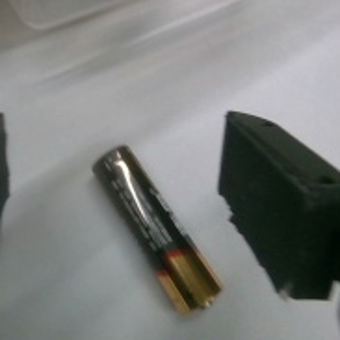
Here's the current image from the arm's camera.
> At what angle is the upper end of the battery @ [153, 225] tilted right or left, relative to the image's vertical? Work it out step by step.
Ends: upper [108, 151]; lower [204, 308]
Result: 31° left.
